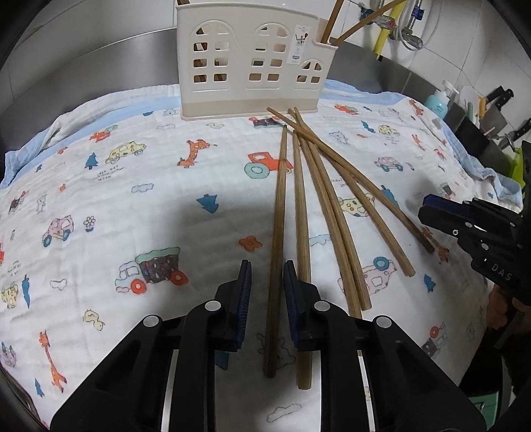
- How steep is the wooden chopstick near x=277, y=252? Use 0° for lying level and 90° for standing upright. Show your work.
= Ends: upper x=283, y=126; lower x=268, y=377
Axis, lower to upper (right, down, forward): [0.08, -0.83, 0.55]
Up: [0.13, -0.55, -0.83]
Result: 1 deg.
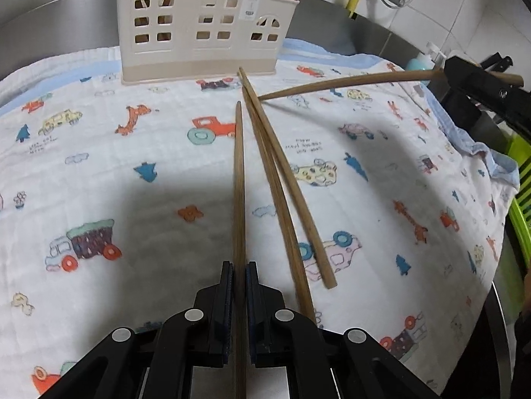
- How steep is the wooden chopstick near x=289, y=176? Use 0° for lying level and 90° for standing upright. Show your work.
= Ends: lower x=331, y=288; upper x=237, y=68
Axis, upper to lower (right, down, forward): [0.28, 0.84, -0.45]
Up: [0.27, -0.54, -0.80]
Result: 1 deg.
